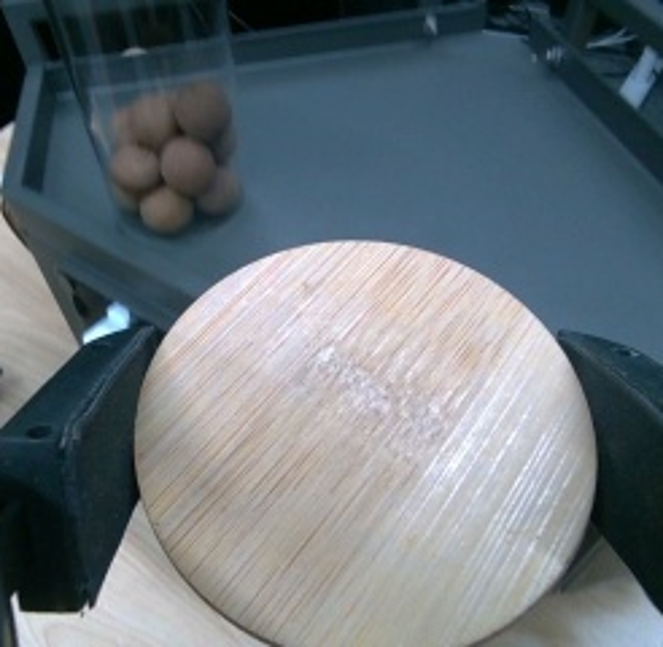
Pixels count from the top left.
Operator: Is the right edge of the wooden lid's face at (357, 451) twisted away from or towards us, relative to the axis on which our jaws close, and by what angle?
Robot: Towards us by 2 degrees.
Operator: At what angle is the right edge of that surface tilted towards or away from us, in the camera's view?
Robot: Away from us by 4 degrees.
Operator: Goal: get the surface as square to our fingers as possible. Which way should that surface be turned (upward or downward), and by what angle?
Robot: Turn it downward by 45 degrees.
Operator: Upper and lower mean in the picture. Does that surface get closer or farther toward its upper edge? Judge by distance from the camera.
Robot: Farther.
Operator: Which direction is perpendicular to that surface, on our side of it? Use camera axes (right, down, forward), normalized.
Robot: (0.03, -0.46, -0.88)
